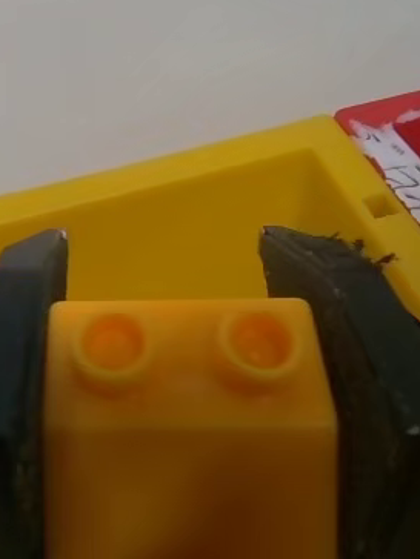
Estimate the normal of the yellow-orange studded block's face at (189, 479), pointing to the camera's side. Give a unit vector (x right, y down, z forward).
x=0.15, y=0.32, z=-0.94
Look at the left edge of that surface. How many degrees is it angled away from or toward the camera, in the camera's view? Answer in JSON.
{"direction": "toward", "degrees": 8}
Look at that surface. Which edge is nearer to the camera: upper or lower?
the upper edge
